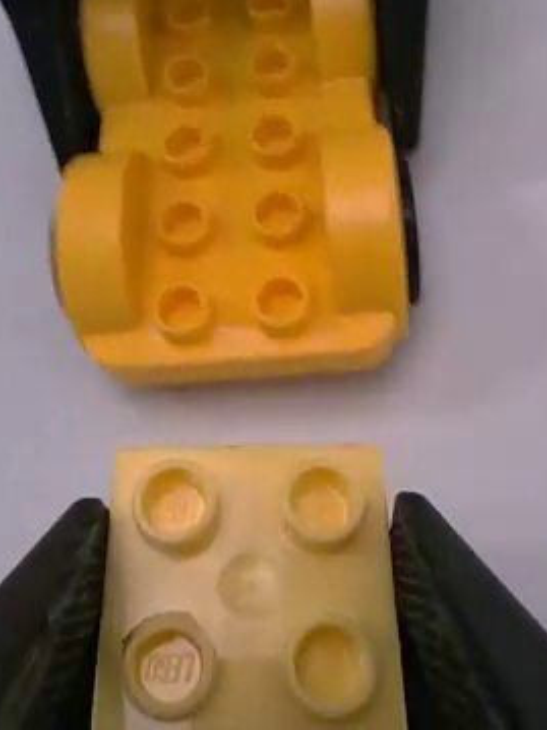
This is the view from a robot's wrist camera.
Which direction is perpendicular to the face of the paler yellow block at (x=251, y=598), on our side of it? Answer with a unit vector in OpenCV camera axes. x=-0.01, y=-0.40, z=-0.92
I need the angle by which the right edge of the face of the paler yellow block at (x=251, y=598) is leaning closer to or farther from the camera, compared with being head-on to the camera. 2 degrees closer to the camera
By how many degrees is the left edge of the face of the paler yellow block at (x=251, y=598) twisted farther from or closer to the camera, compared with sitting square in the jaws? 1 degree farther from the camera
